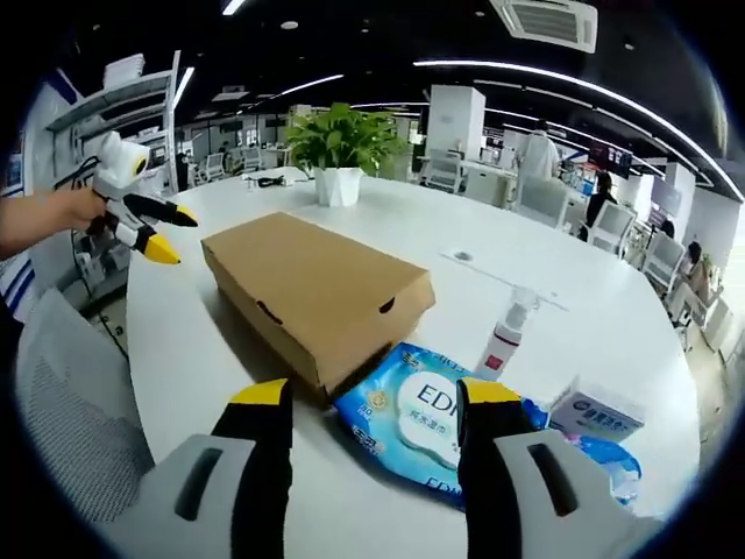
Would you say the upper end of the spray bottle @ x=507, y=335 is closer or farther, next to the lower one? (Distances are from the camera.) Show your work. Ends: upper x=528, y=289; lower x=482, y=378
Axis, lower to upper (right, down, forward): x=0.14, y=-0.88, z=-0.45
Result: Closer
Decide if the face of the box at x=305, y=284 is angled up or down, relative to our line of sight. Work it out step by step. Normal (right, down, forward): x=0.03, y=-0.83, z=-0.56
Result: Up
